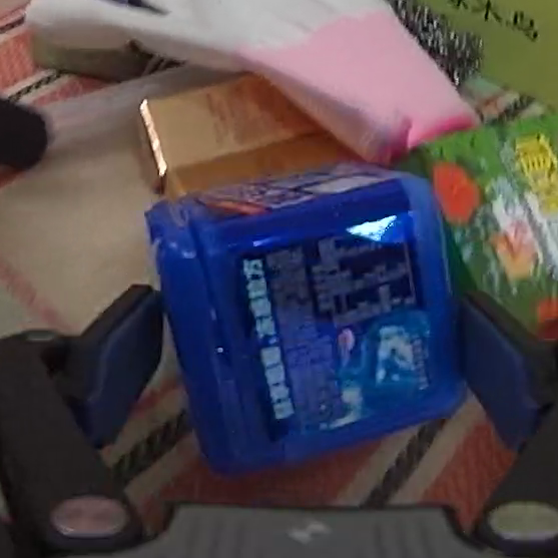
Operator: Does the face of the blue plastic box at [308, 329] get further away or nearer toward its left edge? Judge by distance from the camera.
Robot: Nearer.
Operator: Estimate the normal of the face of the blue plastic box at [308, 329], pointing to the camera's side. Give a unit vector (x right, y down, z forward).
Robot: (0.15, 0.05, -0.99)
